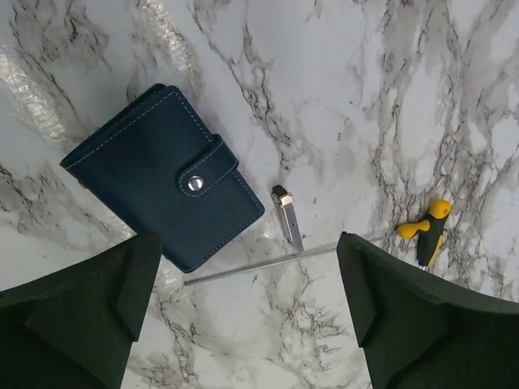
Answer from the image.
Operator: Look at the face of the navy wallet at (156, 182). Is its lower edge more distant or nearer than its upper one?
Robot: more distant
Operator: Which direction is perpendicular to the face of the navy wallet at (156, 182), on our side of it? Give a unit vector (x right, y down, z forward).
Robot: x=0.37, y=0.40, z=-0.84
